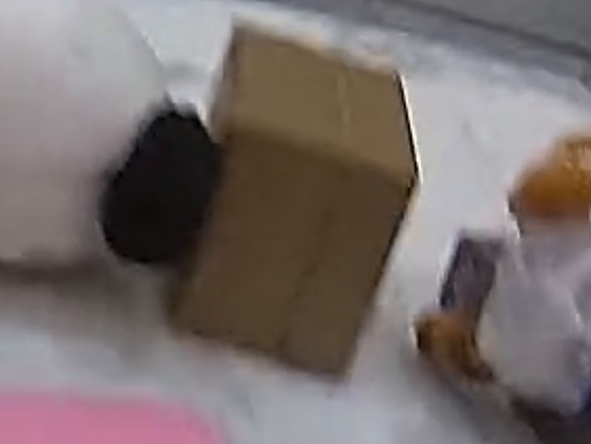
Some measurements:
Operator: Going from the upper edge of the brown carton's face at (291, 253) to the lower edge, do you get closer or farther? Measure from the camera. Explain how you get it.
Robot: Normal (right, down, forward): x=0.01, y=0.47, z=-0.88
Result: Farther
